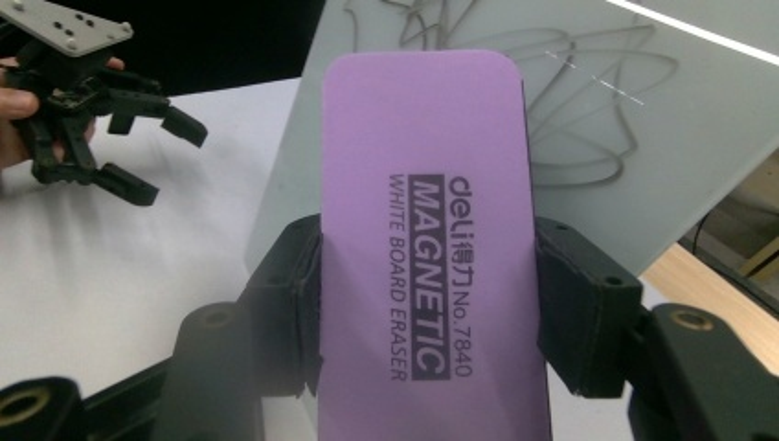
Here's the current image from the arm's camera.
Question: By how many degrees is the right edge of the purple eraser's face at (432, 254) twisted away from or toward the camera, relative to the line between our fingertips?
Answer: Toward the camera by 5°.

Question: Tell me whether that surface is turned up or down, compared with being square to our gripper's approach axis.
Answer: Up.

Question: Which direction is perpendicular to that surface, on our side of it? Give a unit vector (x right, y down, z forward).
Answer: [-0.07, -0.09, -0.99]

